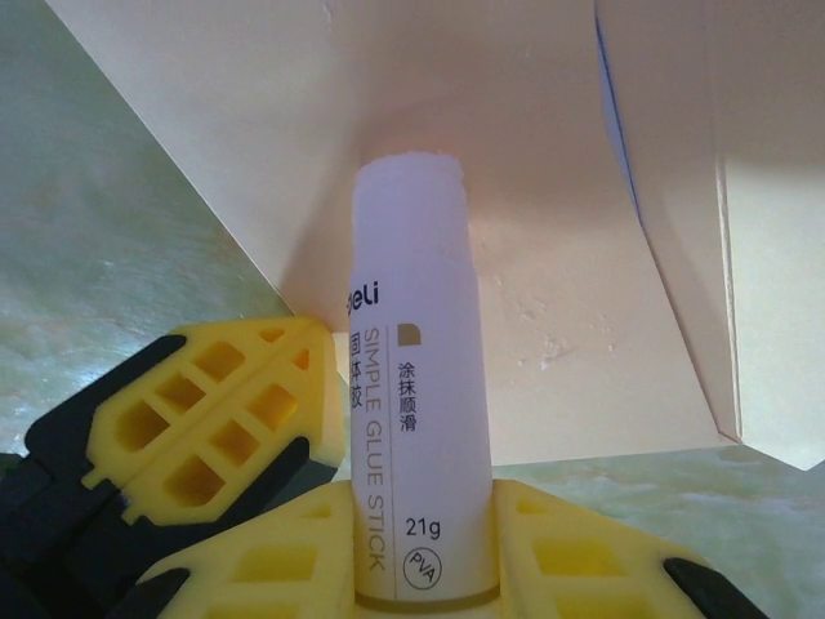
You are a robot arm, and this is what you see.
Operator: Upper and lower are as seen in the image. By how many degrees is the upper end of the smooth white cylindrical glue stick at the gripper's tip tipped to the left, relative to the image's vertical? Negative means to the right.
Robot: 3
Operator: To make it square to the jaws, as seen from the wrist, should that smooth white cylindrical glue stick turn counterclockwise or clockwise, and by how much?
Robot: Turn it CW by 3°.
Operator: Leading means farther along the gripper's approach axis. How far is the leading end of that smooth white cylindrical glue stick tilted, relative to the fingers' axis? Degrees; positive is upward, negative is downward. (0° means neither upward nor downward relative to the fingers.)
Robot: 49
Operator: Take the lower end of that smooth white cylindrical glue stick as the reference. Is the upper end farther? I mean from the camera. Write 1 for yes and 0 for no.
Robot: 1
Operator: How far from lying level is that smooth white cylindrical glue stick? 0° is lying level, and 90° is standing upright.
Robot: 58°.
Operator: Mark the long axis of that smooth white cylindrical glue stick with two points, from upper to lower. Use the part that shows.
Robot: [402, 153] and [426, 607]
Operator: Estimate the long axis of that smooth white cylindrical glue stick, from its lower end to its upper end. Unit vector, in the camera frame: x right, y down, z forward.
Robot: x=-0.05, y=-0.96, z=0.28
